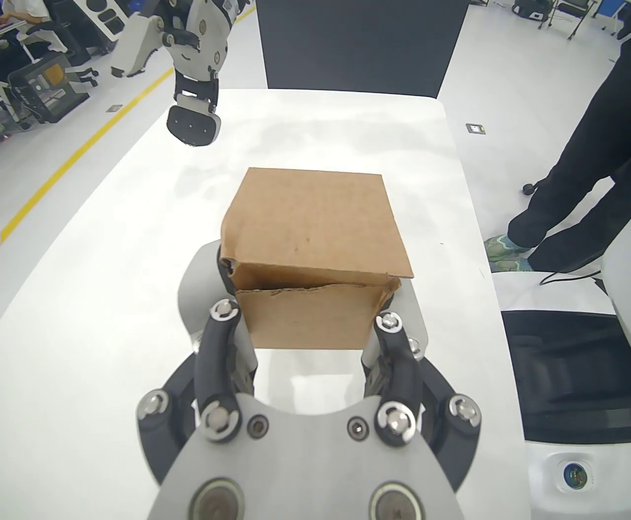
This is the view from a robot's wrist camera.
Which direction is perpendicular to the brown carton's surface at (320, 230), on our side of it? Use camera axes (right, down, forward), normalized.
[0.05, -0.67, -0.74]
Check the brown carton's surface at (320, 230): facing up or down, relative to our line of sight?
up
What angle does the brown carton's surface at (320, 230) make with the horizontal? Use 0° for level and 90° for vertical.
10 degrees
